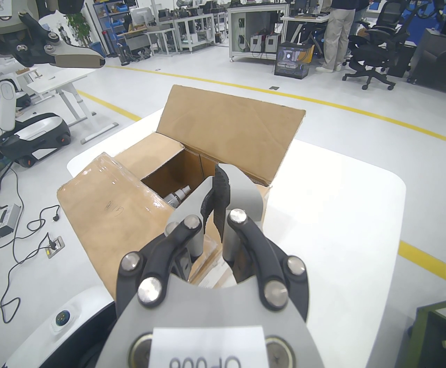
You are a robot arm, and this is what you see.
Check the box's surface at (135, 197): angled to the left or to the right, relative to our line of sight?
To the left
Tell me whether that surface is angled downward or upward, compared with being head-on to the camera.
Upward
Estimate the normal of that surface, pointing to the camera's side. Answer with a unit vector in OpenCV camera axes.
[-0.18, -0.53, -0.83]
